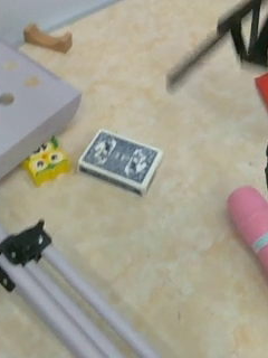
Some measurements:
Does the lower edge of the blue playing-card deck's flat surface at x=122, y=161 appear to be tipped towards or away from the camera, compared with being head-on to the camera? Towards.
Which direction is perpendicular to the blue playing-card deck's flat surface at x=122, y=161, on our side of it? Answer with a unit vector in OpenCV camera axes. (0.04, -0.60, -0.80)
